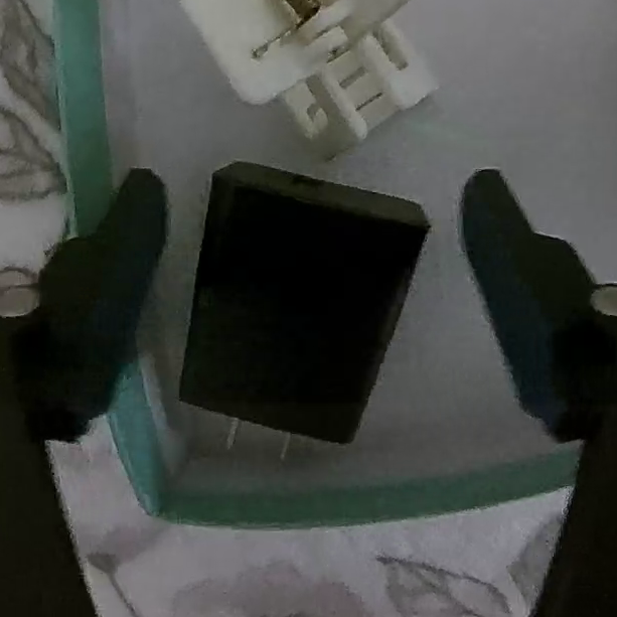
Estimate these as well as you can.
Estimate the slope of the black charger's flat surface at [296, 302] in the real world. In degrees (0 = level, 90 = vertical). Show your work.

Normal (right, down, forward): (-0.11, 0.40, -0.91)
Up: (-0.08, 0.28, -0.96)
Result: 8°

